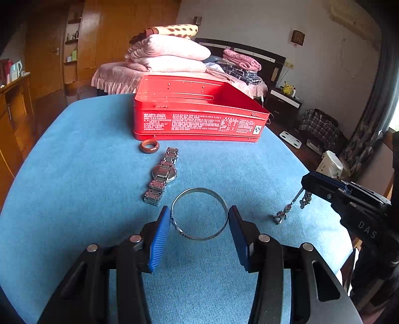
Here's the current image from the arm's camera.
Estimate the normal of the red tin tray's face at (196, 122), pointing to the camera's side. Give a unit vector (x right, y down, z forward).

[0.25, 0.66, -0.71]

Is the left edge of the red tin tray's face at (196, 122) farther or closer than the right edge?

closer

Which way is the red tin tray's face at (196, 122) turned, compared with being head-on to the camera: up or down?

down

